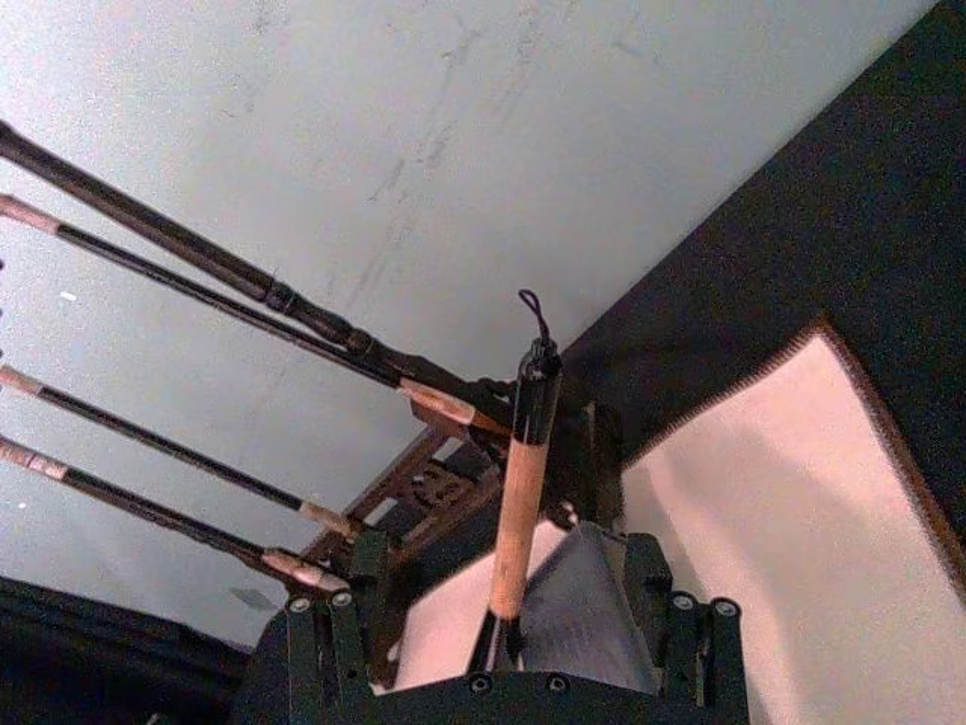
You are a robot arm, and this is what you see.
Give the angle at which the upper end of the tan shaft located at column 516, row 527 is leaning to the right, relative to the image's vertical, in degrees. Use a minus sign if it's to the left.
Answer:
8
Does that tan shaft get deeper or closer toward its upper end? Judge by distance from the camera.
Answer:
Closer
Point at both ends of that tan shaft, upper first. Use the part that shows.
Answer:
column 529, row 442 and column 503, row 618
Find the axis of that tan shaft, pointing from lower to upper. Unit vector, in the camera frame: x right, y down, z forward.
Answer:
[0.09, -0.91, -0.41]
